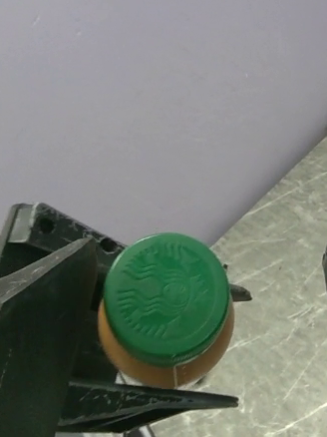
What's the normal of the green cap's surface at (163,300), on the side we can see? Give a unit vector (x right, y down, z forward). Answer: [-0.04, -0.34, -0.94]
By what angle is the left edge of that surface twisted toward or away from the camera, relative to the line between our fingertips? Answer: 6° toward the camera
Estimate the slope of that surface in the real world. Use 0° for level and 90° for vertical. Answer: 36°
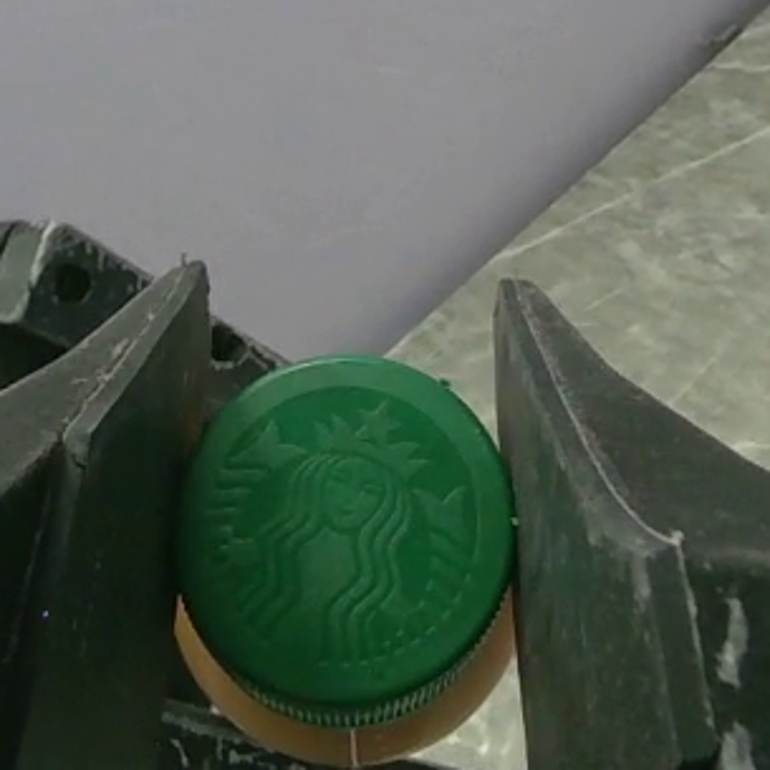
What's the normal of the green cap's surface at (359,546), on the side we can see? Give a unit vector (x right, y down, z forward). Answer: [-0.09, -0.19, -0.98]
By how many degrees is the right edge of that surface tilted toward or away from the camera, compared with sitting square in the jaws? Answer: 4° toward the camera
